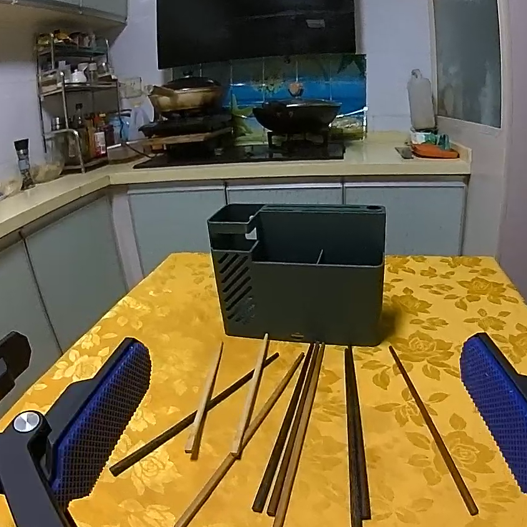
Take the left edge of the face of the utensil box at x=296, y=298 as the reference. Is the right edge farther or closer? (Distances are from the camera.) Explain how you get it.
Normal (right, down, forward): (-0.29, 0.43, -0.85)
Result: Closer
